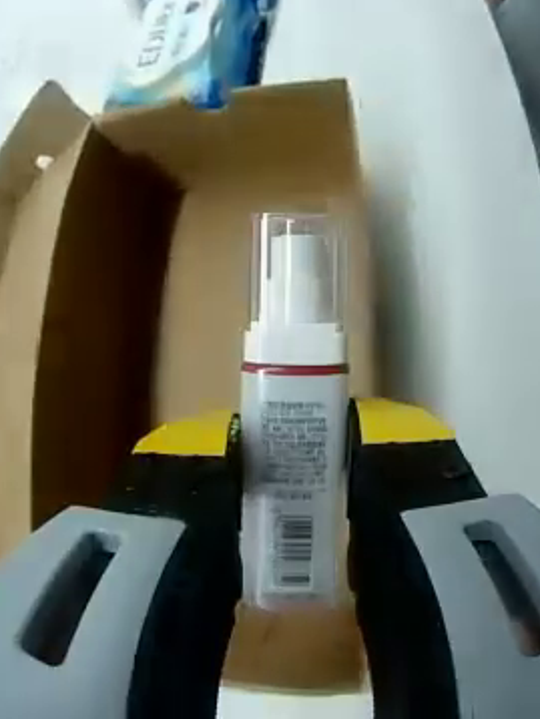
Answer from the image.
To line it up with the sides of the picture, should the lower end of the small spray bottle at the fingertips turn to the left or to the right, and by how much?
Turn it 1 deg to the right
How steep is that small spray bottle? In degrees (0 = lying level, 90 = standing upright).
10 deg
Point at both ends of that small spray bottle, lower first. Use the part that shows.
(289, 608) and (299, 214)
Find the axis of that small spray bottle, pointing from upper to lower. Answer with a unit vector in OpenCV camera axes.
x=-0.02, y=1.00, z=0.05
